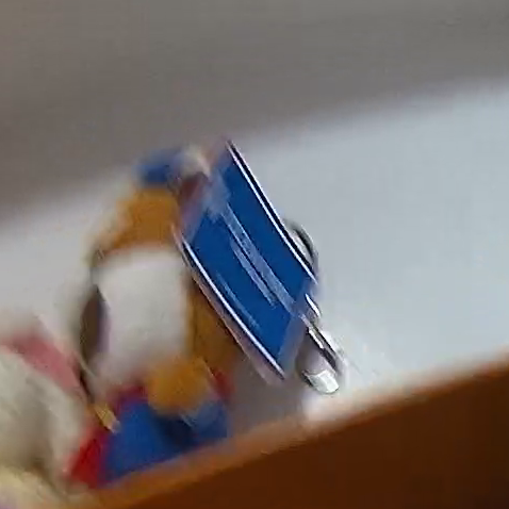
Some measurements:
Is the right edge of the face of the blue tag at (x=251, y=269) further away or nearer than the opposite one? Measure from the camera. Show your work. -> Normal (right, down, forward): [0.80, -0.14, -0.58]
Result: Further away
